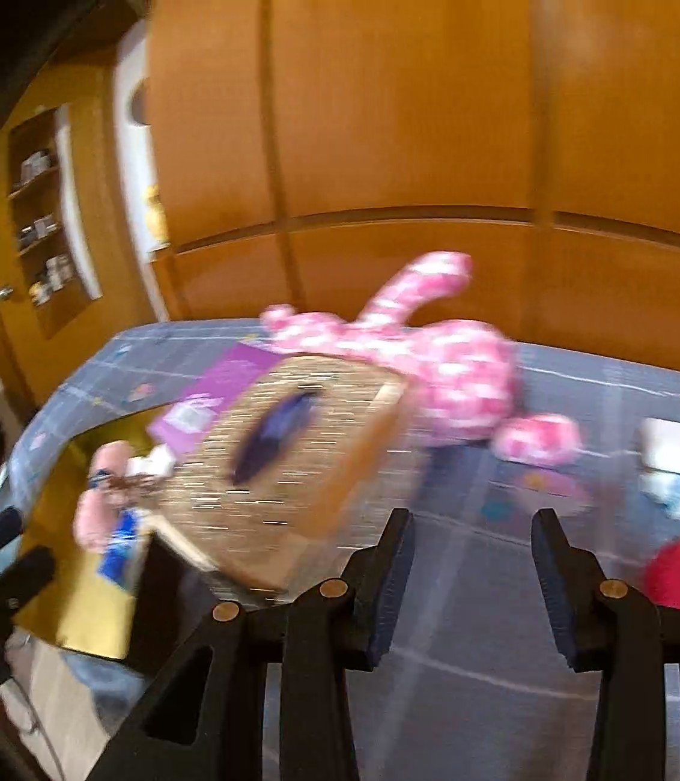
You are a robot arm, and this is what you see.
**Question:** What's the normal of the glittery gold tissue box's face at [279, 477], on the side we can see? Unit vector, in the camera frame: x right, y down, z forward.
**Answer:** (-0.19, -0.76, -0.62)

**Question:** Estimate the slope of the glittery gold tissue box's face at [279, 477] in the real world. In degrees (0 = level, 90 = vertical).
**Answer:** 4°

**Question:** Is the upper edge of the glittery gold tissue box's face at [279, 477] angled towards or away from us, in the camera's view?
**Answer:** away from us

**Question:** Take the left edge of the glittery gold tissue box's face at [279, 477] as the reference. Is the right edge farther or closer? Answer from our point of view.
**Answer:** closer

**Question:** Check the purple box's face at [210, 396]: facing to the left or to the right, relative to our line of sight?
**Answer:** to the left

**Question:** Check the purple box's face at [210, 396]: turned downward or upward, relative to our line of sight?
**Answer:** upward

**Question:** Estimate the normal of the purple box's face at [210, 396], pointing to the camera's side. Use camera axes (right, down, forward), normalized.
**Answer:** (-0.08, -0.74, -0.67)

